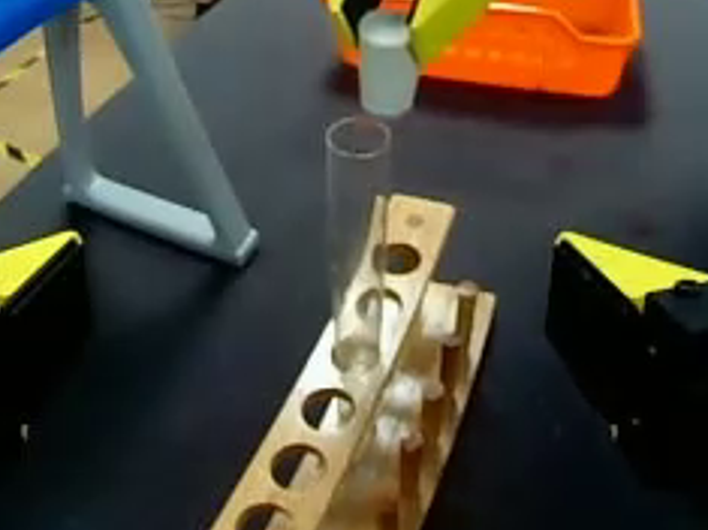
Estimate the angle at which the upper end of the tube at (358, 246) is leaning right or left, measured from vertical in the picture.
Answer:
0 deg
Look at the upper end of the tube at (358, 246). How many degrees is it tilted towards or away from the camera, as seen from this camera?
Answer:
48 deg towards the camera
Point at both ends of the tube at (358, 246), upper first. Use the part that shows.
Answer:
(358, 116) and (357, 375)
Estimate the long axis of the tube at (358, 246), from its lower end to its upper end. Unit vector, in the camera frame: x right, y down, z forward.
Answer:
(0.00, -0.68, -0.73)
